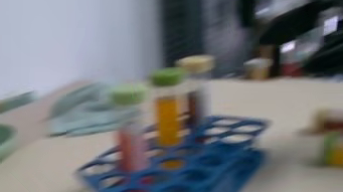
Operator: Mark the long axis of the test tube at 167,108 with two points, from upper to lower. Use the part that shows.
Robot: 166,68 and 168,146
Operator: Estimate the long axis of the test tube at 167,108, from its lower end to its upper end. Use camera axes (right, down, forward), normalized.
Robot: [-0.03, -0.95, -0.30]
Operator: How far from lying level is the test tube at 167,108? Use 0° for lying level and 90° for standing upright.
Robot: 85 deg
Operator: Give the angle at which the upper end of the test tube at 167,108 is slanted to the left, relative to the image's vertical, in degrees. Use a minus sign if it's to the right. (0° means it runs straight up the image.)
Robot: 1
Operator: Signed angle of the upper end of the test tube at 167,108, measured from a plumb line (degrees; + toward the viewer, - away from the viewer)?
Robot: 4
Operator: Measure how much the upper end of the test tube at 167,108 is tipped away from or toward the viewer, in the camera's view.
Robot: 19 deg toward
